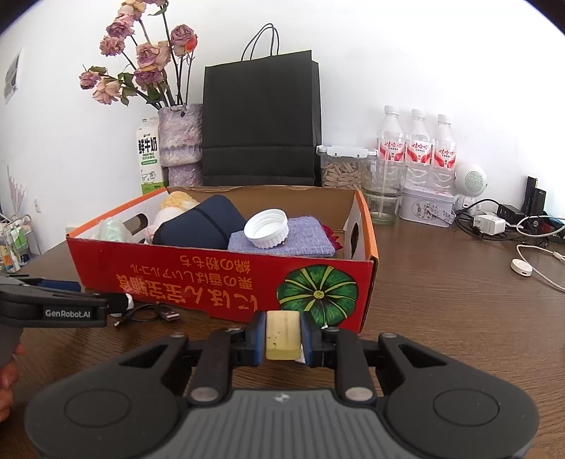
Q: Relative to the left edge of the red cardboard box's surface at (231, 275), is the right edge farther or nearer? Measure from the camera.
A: Nearer.
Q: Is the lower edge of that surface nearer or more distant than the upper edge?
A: More distant.
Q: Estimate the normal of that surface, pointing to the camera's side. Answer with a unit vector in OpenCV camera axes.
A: x=-0.20, y=0.40, z=-0.89
